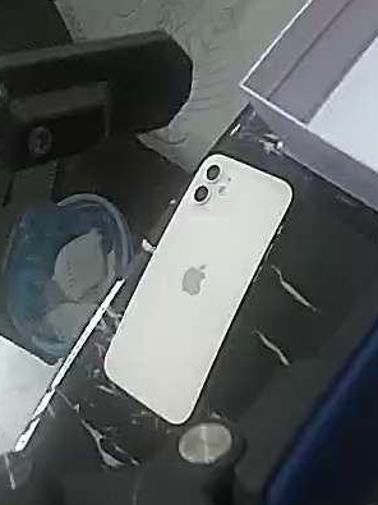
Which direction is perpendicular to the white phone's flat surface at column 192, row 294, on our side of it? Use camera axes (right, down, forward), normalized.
[-0.54, -0.38, -0.75]
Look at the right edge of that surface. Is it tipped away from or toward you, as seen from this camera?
toward me
